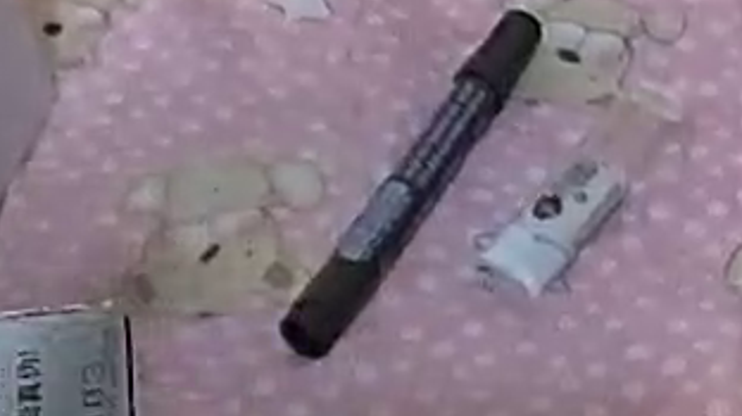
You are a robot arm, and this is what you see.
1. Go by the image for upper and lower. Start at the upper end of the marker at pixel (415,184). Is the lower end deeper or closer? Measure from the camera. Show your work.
Ends: lower (294,351); upper (532,15)
Axis, upper to lower (right, down, forward): x=-0.48, y=0.65, z=-0.59
Result: closer
